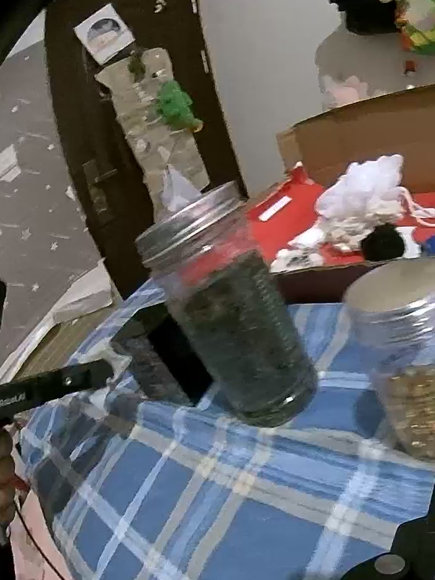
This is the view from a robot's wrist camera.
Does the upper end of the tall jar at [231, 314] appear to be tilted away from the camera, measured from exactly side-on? No
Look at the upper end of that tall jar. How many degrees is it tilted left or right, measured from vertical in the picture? Left by 27°
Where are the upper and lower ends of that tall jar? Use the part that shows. [182, 206] and [292, 417]
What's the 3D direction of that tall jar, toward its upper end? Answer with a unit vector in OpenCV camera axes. x=-0.47, y=-0.83, z=-0.29
